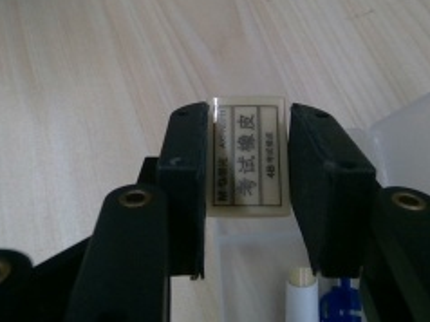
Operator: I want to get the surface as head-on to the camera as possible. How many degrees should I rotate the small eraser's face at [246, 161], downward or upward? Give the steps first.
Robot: Normal (right, down, forward): x=-0.01, y=-0.12, z=-0.99
Result: Turn it 7 degrees downward.
